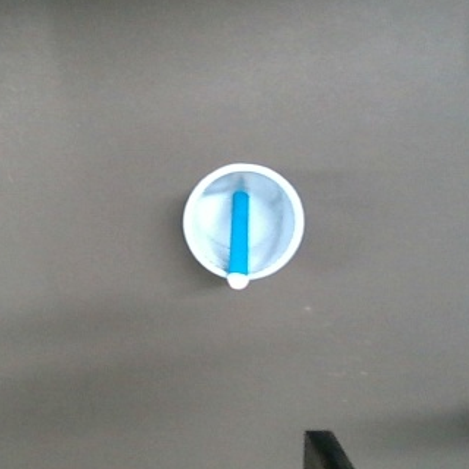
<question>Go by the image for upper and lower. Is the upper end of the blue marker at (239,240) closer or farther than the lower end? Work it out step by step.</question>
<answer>Ends: upper (241,191); lower (238,289)
Axis, lower to upper (right, down, forward): [0.03, -0.76, 0.65]
Result: Farther.</answer>
